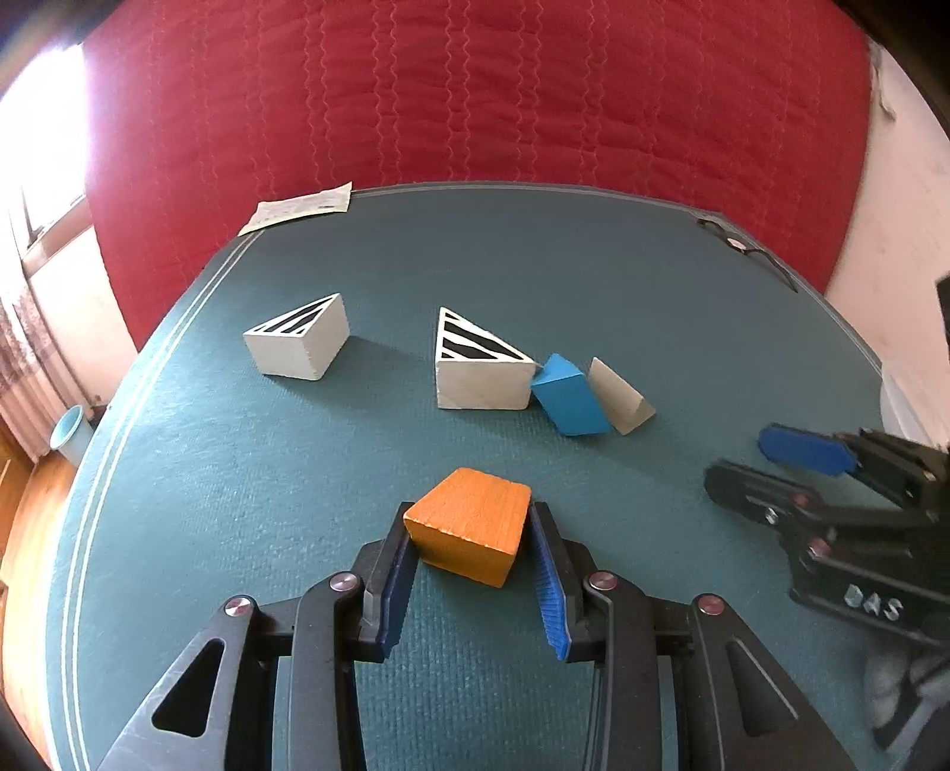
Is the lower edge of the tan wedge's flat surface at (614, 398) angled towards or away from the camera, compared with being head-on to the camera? Away.
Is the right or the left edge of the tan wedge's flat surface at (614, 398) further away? The left edge.
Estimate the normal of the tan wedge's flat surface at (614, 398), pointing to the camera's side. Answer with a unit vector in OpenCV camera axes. (-0.76, 0.42, -0.50)
